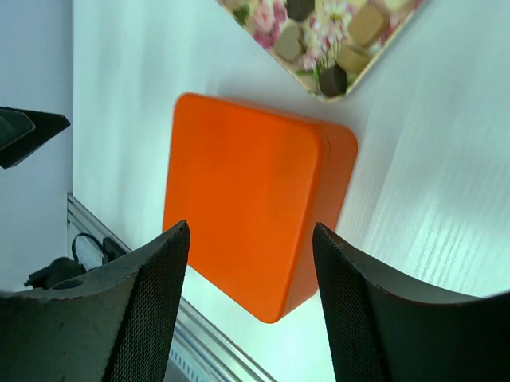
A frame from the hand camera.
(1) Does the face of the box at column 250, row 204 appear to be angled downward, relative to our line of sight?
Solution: yes
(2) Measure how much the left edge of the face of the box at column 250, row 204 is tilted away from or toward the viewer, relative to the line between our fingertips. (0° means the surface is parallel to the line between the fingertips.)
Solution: away by 40 degrees
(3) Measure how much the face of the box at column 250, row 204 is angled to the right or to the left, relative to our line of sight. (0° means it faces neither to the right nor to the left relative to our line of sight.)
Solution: left by 42 degrees
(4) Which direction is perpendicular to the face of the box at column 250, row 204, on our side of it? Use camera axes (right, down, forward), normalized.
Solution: x=-0.65, y=0.12, z=-0.75
